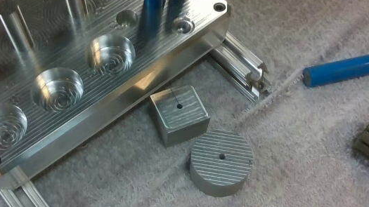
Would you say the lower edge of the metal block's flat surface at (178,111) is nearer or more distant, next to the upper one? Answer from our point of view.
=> Nearer.
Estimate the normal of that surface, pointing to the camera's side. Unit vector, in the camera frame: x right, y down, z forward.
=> x=0.04, y=-0.51, z=-0.86
